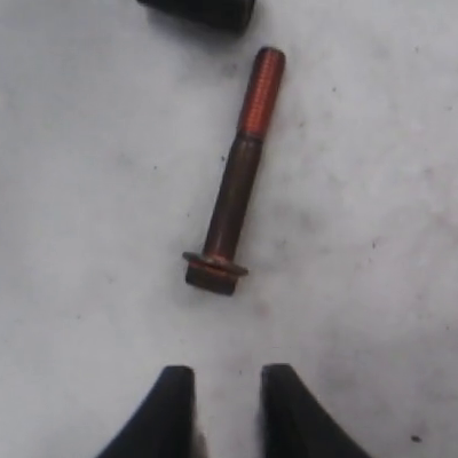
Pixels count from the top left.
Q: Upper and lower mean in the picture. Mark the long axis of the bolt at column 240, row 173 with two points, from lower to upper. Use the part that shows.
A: column 206, row 290 and column 275, row 48
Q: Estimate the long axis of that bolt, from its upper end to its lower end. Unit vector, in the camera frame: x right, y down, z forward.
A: x=-0.27, y=0.96, z=-0.07
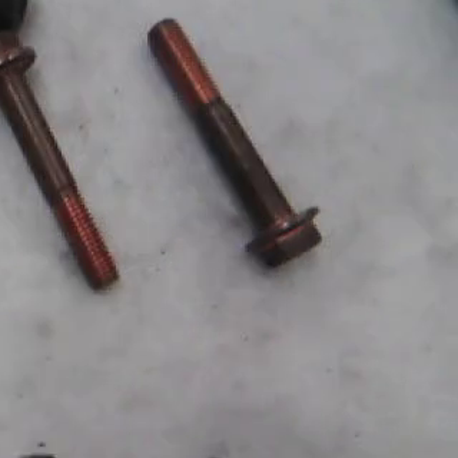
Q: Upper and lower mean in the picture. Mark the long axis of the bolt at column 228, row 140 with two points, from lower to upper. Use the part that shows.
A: column 296, row 255 and column 159, row 22
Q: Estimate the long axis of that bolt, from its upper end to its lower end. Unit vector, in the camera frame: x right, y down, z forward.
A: x=0.49, y=0.87, z=-0.07
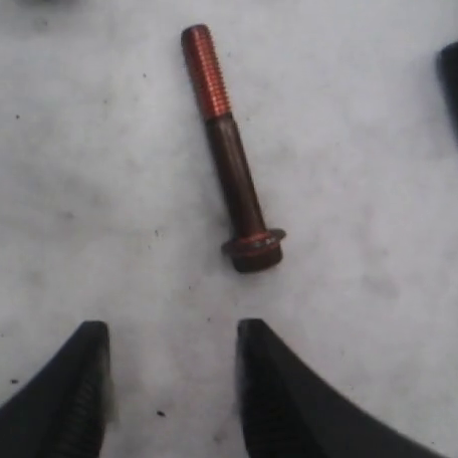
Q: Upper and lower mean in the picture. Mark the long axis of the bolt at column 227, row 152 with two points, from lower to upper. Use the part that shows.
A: column 261, row 270 and column 192, row 26
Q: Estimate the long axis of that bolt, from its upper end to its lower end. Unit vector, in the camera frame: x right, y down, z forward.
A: x=0.27, y=0.96, z=0.11
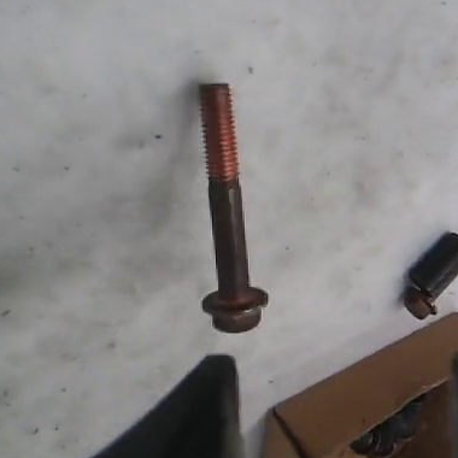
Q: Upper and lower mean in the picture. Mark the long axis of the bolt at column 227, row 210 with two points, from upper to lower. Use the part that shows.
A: column 215, row 84 and column 238, row 332
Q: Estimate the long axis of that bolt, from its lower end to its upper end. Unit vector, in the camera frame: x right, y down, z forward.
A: x=-0.09, y=-0.98, z=-0.16
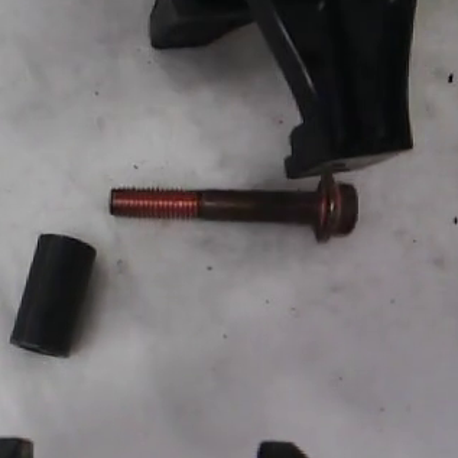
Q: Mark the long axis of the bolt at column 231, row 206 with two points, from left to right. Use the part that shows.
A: column 110, row 201 and column 358, row 212
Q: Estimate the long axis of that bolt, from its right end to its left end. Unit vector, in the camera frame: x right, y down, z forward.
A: x=-1.00, y=-0.06, z=-0.03
